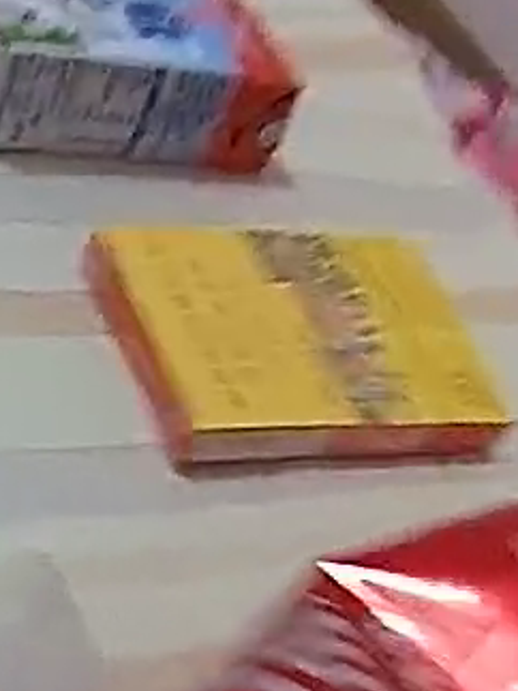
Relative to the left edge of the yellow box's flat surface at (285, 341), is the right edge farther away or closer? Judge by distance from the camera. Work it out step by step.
Normal (right, down, forward): [0.45, -0.62, -0.64]
Result: farther away
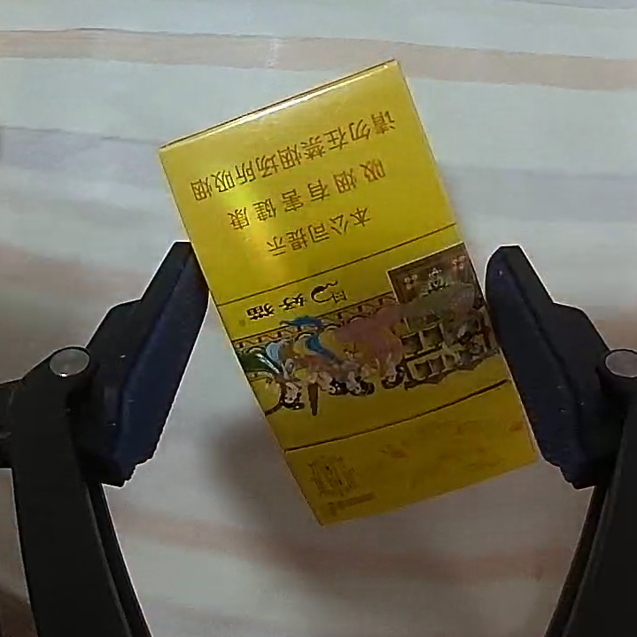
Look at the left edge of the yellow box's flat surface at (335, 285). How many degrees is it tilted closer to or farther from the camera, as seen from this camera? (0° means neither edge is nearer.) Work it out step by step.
Normal (right, down, forward): [-0.05, 0.22, -0.97]
Result: farther from the camera by 1 degree
